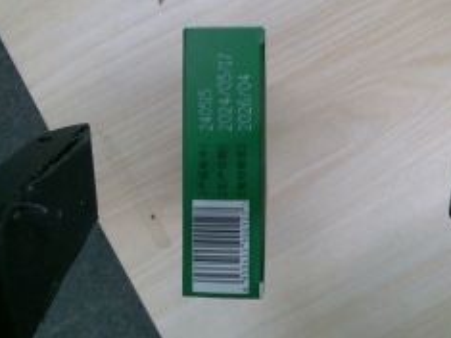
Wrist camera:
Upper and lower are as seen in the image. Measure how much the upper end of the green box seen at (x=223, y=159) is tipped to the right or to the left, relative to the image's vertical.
2° left

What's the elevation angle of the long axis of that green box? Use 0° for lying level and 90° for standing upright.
1°

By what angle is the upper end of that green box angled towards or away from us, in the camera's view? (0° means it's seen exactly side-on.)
6° towards

